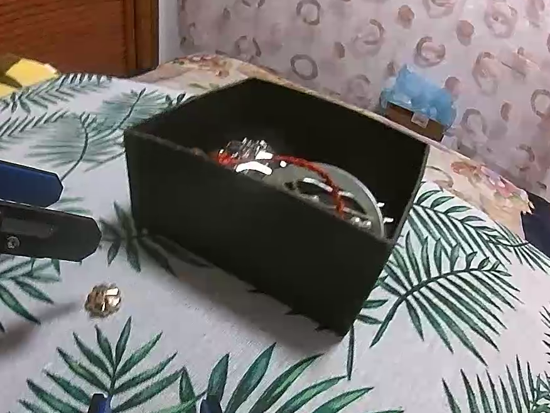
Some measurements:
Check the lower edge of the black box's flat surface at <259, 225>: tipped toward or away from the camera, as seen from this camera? Away from the camera.
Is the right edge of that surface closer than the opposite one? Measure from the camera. Yes.
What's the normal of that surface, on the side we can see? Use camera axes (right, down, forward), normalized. (-0.45, 0.45, -0.77)
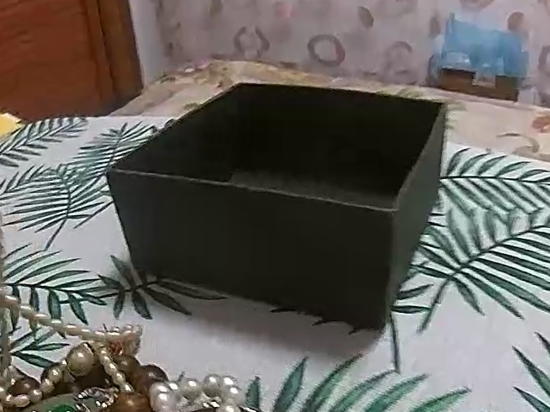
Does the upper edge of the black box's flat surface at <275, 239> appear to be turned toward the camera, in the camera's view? Yes.
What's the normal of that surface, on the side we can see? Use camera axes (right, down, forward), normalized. (-0.42, 0.49, -0.76)
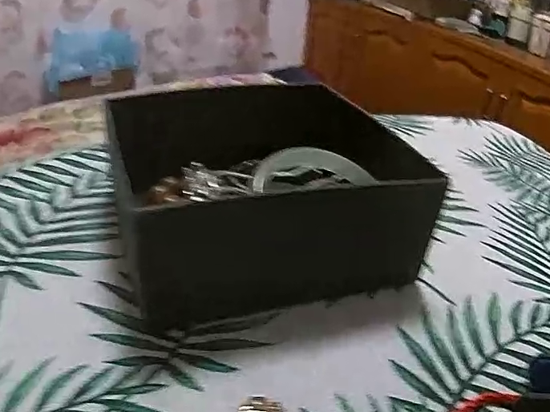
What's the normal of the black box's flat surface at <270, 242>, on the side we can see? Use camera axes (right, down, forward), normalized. (0.35, 0.52, -0.78)
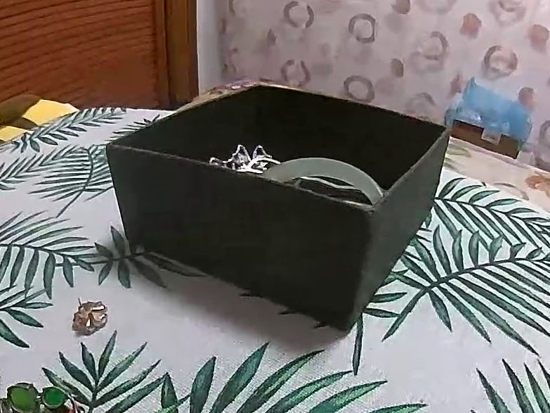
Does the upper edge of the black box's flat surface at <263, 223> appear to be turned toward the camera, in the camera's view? Yes.
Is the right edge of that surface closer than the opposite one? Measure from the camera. Yes.
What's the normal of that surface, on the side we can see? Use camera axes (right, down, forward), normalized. (-0.52, 0.42, -0.74)
